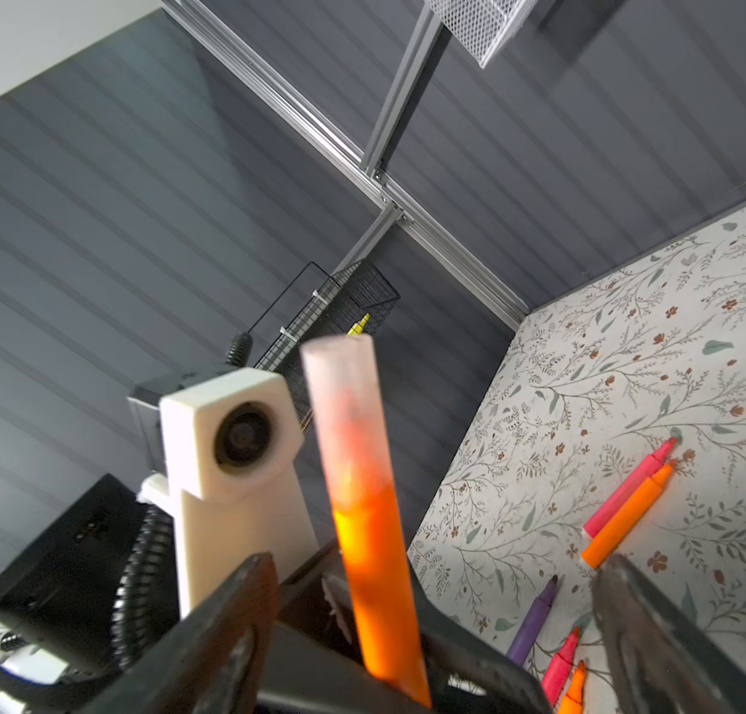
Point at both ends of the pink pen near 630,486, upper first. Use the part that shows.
675,438 and 585,533

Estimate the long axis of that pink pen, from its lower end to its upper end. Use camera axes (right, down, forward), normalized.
(0.64, -0.74, -0.22)

